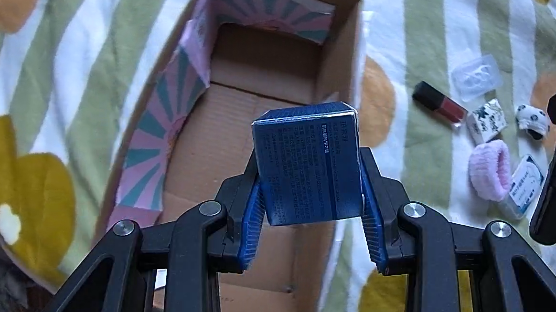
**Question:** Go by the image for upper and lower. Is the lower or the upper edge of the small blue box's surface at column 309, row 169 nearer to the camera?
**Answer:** the upper edge

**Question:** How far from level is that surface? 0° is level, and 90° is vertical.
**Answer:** 23°

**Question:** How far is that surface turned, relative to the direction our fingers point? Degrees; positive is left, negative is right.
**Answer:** 4

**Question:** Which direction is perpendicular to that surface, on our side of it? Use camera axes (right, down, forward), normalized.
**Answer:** x=-0.16, y=0.25, z=-0.95

